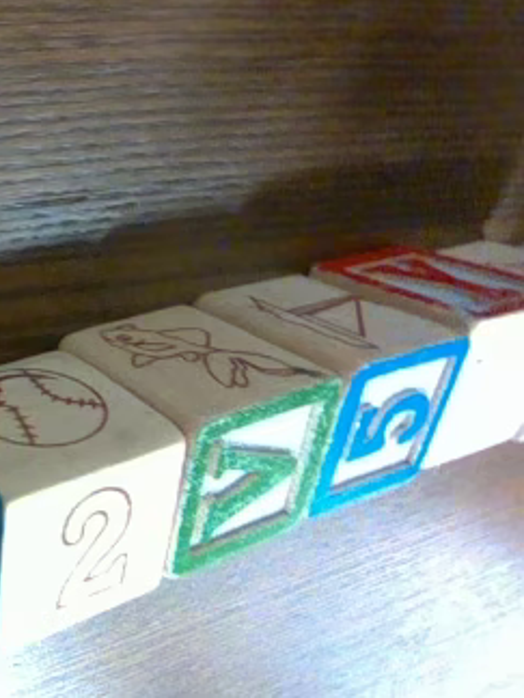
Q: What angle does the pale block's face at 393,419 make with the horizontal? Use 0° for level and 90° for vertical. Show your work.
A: Normal (right, down, forward): [0.75, 0.40, -0.53]
Up: [0.75, 0.40, -0.52]
Result: 1°
